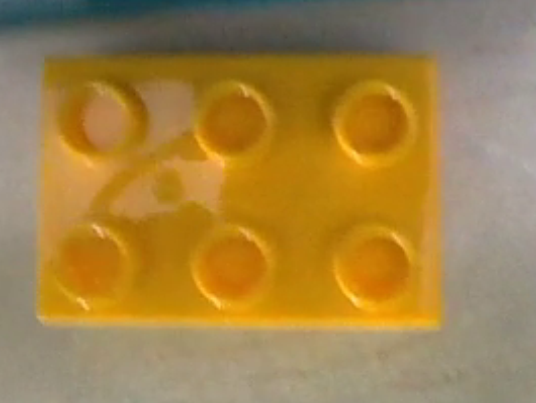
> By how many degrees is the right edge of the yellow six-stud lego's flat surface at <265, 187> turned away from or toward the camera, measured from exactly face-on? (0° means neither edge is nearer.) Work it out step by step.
Normal (right, down, forward): [-0.05, 0.12, -0.99]
Result: Toward by 3 deg
